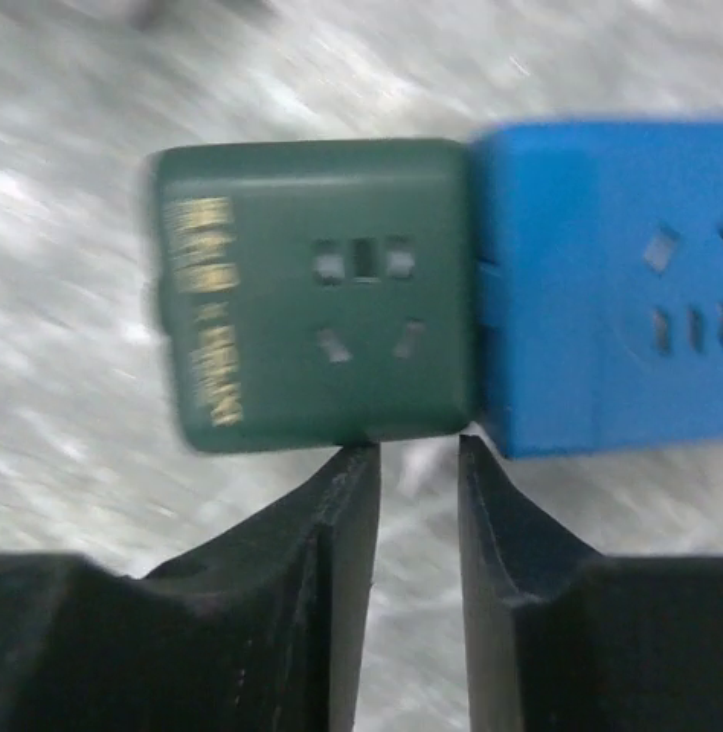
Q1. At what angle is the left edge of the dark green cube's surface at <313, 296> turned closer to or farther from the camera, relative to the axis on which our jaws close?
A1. 5° closer

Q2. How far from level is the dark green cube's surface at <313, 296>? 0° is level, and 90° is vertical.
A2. 4°

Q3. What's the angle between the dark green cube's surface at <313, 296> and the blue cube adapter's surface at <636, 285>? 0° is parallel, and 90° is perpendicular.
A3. 5°

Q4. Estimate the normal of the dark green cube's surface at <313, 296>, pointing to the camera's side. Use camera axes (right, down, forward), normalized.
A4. (-0.04, 0.22, -0.97)

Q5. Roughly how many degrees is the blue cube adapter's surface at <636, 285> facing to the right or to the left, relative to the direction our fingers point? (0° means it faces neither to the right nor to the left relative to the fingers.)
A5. 12° right

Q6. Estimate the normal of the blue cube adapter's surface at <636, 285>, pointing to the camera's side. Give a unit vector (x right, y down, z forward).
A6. (0.03, 0.16, -0.99)

